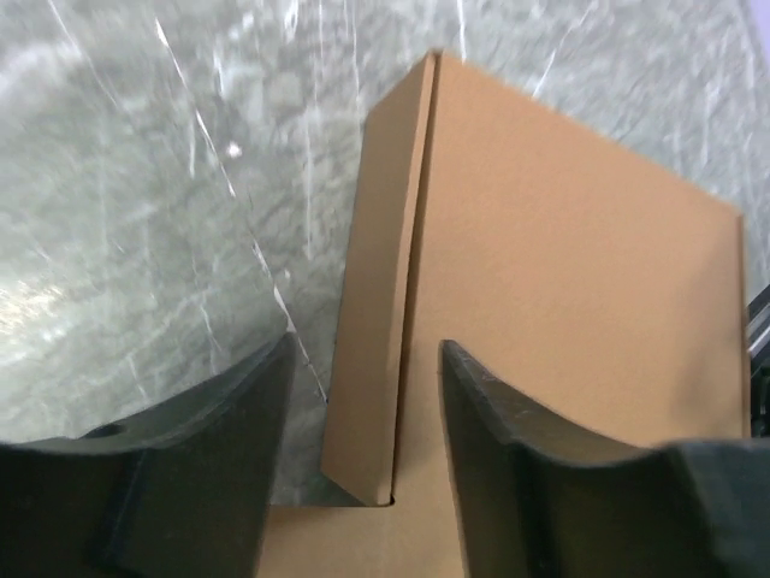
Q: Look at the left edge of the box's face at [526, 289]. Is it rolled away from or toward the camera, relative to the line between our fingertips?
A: toward the camera
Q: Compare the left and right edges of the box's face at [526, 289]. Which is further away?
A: the right edge
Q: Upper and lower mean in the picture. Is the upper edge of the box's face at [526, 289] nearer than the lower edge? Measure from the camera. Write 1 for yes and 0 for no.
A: 0
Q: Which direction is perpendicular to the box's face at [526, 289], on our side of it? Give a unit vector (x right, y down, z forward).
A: x=0.47, y=-0.11, z=-0.87
